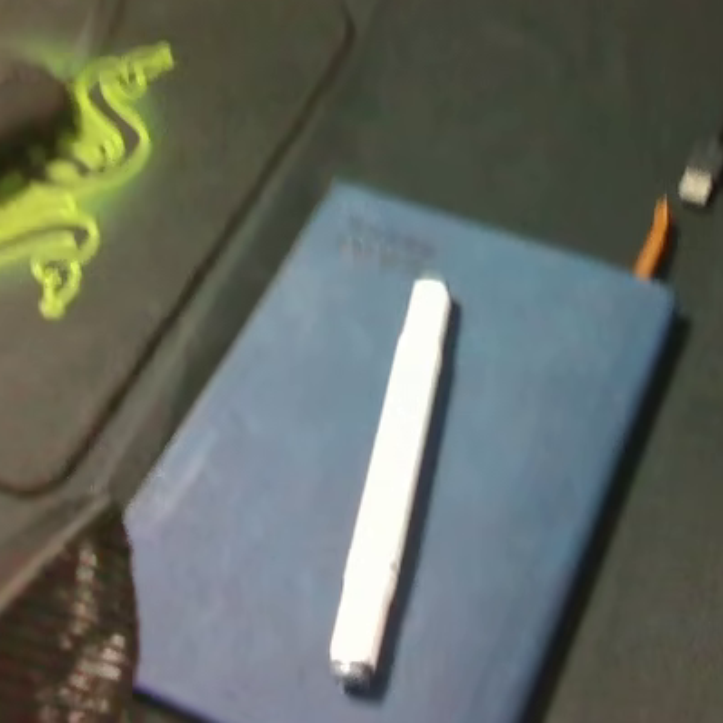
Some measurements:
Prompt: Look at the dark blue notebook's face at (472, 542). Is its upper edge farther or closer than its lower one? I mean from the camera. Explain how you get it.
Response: Normal (right, down, forward): x=-0.19, y=-0.50, z=-0.84
Result: Farther

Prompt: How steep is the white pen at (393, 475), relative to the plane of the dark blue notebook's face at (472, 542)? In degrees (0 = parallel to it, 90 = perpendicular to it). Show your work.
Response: Ends: upper (434, 278); lower (348, 690)
Axis, lower to upper (right, down, forward): x=0.20, y=-0.84, z=0.50
Other normal: x=-0.19, y=-0.50, z=-0.84
Result: 2°

